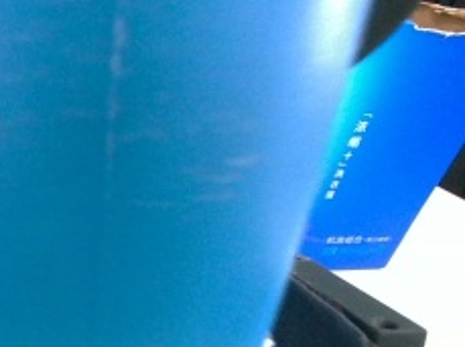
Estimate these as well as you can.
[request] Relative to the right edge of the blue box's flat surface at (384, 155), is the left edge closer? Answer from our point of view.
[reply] yes
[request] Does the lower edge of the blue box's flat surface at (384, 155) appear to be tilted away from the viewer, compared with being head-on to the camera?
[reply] yes
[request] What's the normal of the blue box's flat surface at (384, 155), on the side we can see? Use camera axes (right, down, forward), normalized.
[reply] (0.43, 0.45, -0.79)
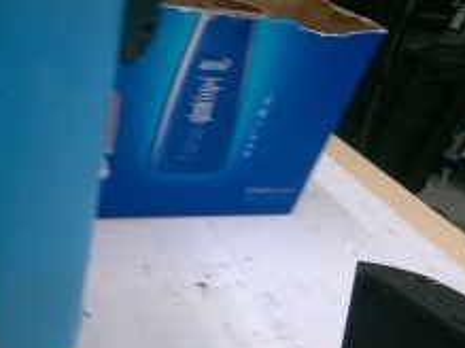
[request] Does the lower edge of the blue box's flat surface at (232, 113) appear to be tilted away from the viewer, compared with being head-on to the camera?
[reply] yes
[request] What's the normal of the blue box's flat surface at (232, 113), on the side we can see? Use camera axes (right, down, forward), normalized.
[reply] (0.41, 0.54, -0.74)
